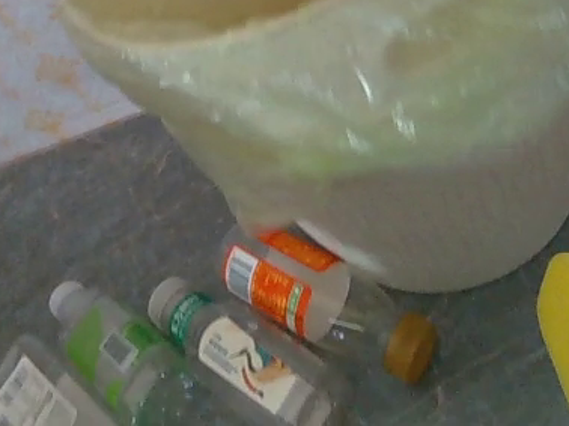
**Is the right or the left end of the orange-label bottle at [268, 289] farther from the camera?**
The left end.

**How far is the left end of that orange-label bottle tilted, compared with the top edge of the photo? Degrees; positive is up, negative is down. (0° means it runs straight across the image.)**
32

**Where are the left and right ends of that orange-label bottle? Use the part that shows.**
[223, 262] and [313, 318]

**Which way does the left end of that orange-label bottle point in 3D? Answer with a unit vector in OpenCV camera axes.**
(-0.77, -0.37, 0.52)

